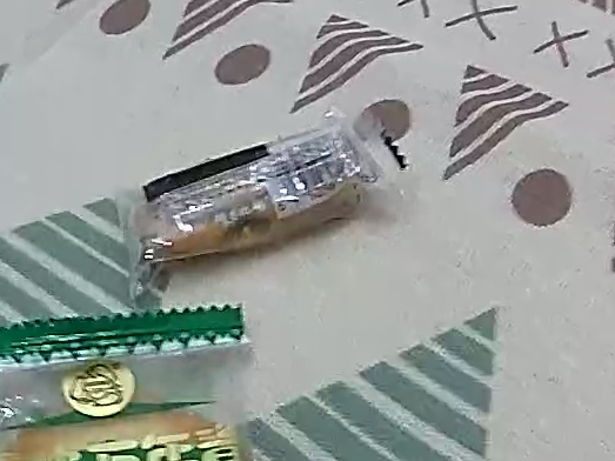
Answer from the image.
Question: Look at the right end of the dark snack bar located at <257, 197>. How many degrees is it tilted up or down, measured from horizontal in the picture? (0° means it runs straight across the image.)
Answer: up by 20 degrees

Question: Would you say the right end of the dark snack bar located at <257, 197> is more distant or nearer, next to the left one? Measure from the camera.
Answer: more distant

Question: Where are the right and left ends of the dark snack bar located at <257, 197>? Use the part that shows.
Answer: <396, 146> and <117, 248>

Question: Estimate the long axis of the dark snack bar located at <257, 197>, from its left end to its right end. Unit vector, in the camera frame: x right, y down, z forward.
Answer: (0.91, -0.34, 0.22)

